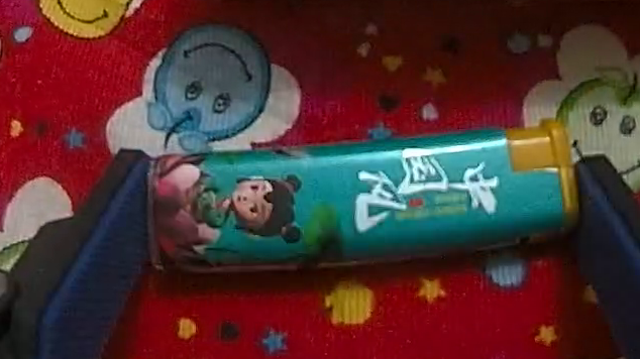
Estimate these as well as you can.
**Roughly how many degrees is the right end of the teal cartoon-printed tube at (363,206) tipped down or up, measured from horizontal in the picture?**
Up by 5 degrees

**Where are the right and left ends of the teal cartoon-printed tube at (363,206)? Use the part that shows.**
(577,178) and (148,216)

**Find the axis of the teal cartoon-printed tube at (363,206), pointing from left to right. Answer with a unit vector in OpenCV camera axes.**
x=1.00, y=-0.08, z=-0.02

